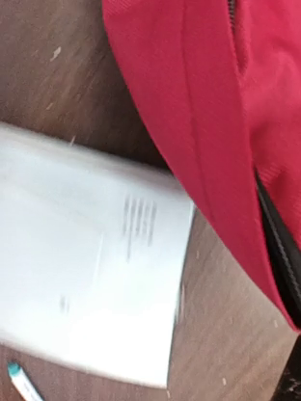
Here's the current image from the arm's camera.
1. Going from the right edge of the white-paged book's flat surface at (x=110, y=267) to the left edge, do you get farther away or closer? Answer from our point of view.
farther away
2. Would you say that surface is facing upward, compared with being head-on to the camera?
no
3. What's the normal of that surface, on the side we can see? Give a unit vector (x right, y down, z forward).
(-0.20, 0.44, -0.88)
